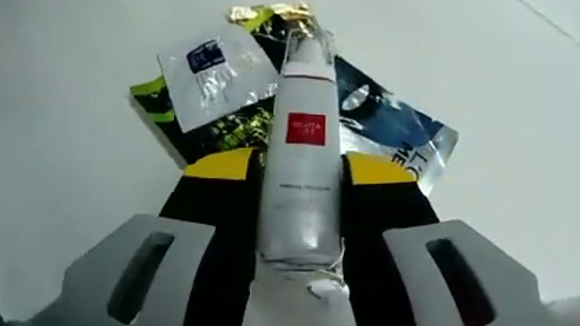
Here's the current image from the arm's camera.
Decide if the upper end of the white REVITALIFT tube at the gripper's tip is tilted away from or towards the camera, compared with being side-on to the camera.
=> Away.
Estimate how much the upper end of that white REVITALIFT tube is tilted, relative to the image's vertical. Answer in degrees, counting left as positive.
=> -3
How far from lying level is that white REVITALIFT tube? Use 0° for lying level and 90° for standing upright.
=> 6°.
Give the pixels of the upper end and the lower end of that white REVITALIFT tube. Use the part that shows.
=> (310, 29) and (295, 271)
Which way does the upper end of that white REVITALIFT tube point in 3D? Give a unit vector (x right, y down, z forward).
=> [0.08, -0.87, 0.48]
